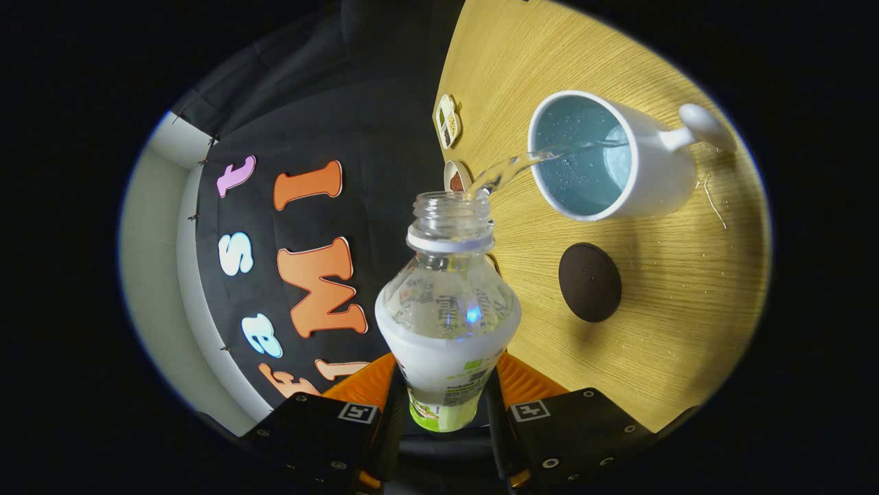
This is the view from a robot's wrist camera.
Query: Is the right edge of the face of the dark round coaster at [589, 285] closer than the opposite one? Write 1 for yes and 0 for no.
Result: 1
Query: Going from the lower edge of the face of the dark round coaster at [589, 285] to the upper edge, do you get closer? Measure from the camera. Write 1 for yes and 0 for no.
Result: 1
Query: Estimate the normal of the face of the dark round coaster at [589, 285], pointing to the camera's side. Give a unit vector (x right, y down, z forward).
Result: [-0.96, 0.15, -0.22]
